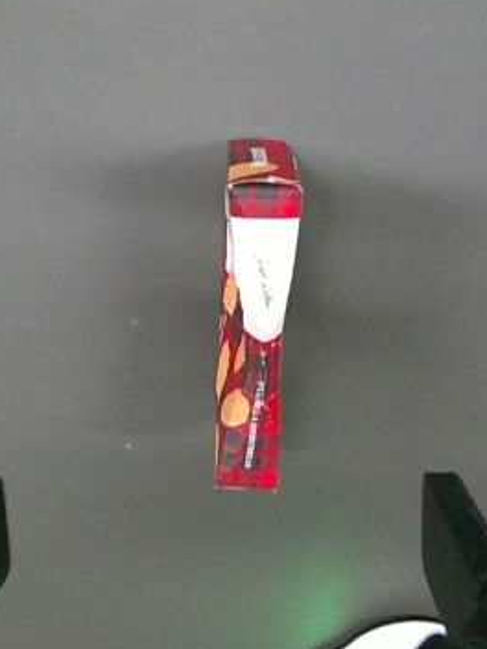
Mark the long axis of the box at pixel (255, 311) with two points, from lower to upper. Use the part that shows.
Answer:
(238, 488) and (270, 139)
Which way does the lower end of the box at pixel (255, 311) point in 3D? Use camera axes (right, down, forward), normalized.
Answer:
(-0.07, 0.87, 0.48)
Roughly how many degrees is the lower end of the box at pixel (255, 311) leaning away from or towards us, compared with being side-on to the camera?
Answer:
29 deg away from us
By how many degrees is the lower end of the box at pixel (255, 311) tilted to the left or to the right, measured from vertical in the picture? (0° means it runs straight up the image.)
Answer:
5 deg to the left
